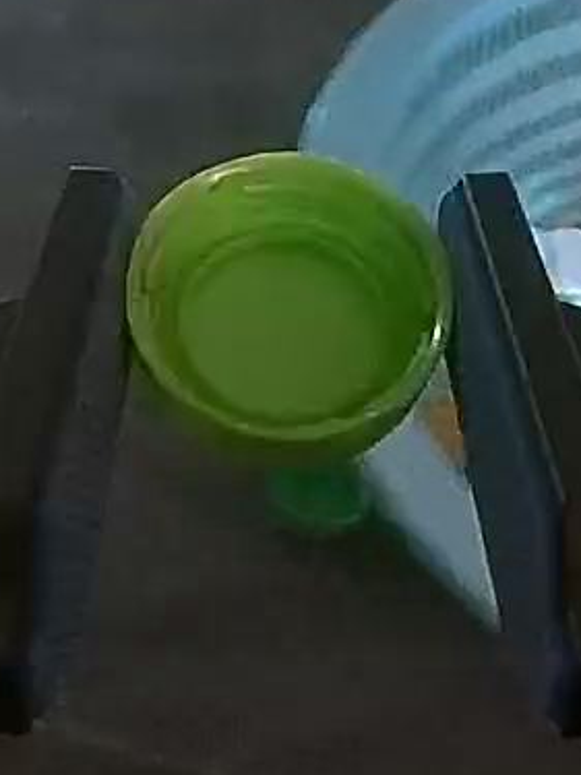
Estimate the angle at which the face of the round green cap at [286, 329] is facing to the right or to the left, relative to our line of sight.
5° to the right.

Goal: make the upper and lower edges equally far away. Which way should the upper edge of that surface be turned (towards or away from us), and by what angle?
Turn it 5° towards us.

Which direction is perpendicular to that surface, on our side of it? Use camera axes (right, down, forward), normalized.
x=0.09, y=-0.05, z=-0.99

